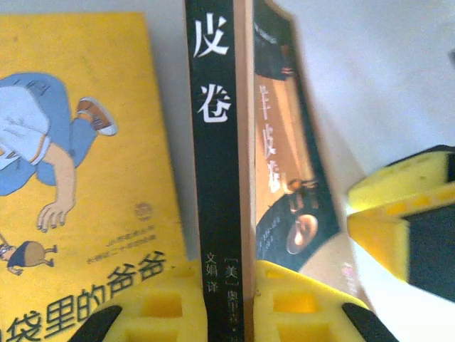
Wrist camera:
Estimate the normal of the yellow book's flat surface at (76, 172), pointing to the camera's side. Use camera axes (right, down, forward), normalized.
(0.28, -0.03, -0.96)

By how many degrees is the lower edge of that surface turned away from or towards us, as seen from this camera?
1 degree towards us

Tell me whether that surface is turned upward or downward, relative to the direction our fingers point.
Upward

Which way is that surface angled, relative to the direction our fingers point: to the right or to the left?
To the right

